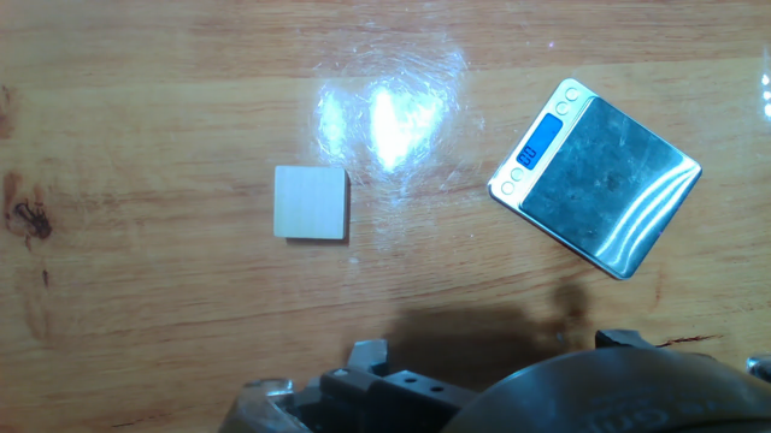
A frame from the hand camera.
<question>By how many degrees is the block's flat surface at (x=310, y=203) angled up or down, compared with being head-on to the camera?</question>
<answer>0 deg</answer>
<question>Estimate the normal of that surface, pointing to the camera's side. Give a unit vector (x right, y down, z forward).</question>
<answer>(-0.04, 0.03, -1.00)</answer>
